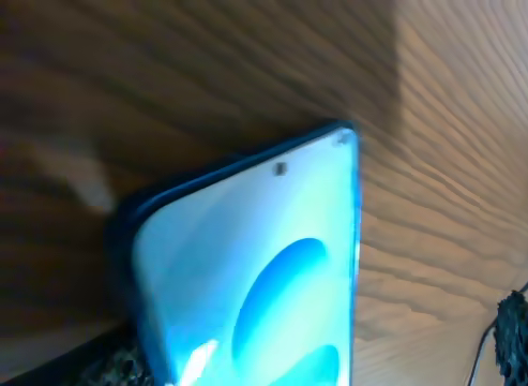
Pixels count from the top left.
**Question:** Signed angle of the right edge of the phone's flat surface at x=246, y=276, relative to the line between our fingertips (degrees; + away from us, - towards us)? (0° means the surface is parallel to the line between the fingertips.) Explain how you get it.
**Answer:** Normal (right, down, forward): (0.60, 0.21, -0.77)
Line between the fingertips: (0.97, 0.01, -0.23)
Result: 50

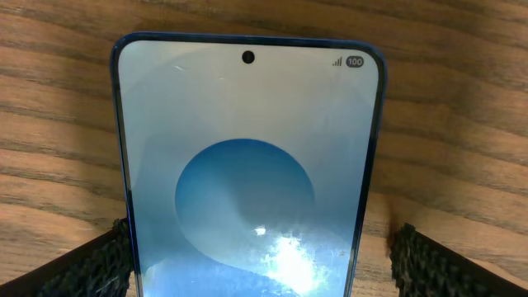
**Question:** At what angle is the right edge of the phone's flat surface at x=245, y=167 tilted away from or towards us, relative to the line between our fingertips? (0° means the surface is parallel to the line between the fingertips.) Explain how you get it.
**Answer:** Normal (right, down, forward): (0.00, 0.28, -0.96)
Line between the fingertips: (1.00, 0.01, -0.01)
Result: 1° away

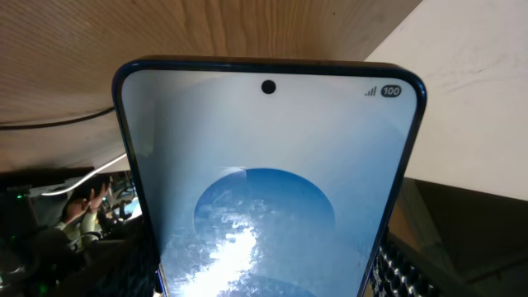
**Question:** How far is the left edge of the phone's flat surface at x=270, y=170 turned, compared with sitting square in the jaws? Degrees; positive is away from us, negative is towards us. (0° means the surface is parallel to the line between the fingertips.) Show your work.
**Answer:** Normal (right, down, forward): (-0.04, 0.46, -0.89)
Line between the fingertips: (1.00, 0.01, -0.01)
Result: 2

